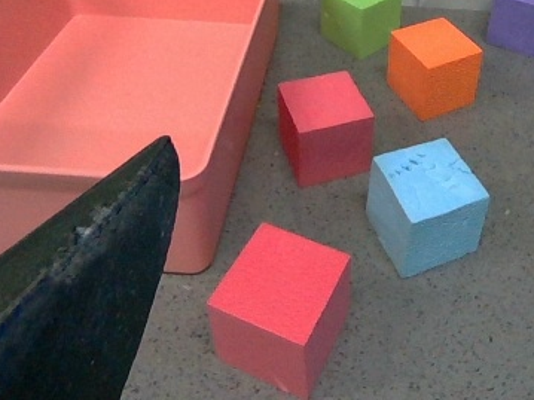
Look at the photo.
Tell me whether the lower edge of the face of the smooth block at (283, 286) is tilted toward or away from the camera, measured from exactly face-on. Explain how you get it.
Normal (right, down, forward): x=-0.05, y=-0.65, z=-0.76
Result: toward the camera
